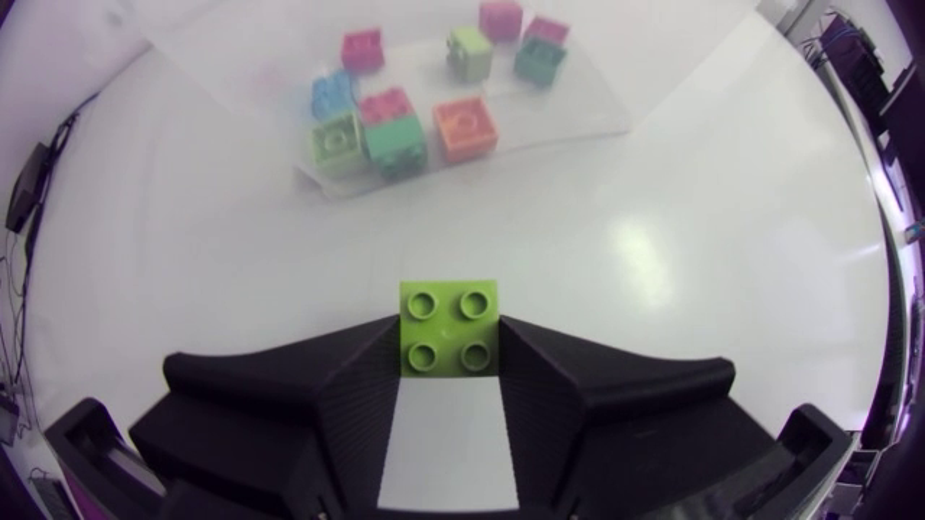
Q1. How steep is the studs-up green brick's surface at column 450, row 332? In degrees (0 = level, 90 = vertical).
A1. 2°.

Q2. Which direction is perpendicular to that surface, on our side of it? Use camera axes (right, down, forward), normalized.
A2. [0.02, -0.21, -0.98]

